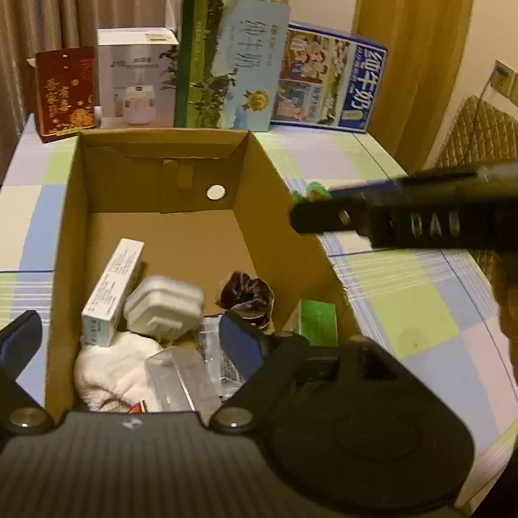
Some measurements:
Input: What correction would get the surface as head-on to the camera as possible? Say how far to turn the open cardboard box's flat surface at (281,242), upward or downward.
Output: turn it 5° up
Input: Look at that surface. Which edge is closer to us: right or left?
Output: right
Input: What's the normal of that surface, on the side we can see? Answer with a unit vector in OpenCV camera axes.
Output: x=-0.92, y=0.05, z=-0.38
